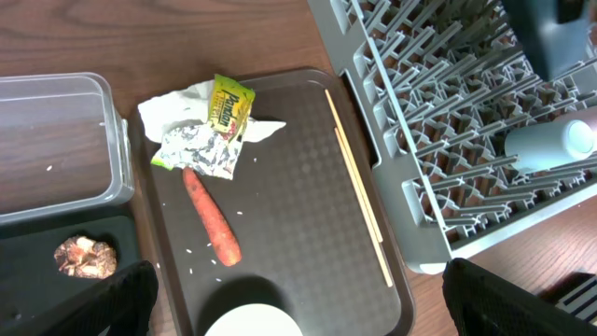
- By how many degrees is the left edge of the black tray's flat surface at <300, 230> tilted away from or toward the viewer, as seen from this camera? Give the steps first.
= Normal (right, down, forward): (0.23, -0.20, -0.95)
Result: Toward the viewer by 14°.
